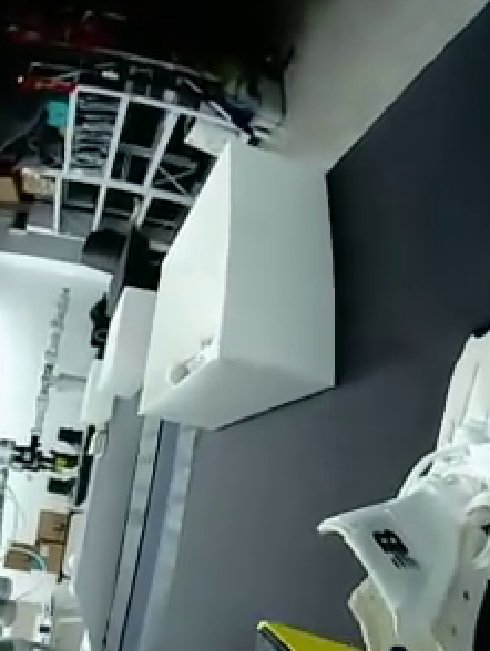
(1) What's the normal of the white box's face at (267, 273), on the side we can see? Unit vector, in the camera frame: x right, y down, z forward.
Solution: x=0.44, y=-0.33, z=-0.83
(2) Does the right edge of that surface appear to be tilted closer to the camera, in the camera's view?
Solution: No.
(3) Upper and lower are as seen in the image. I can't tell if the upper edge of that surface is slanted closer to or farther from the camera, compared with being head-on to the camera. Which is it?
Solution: Farther.
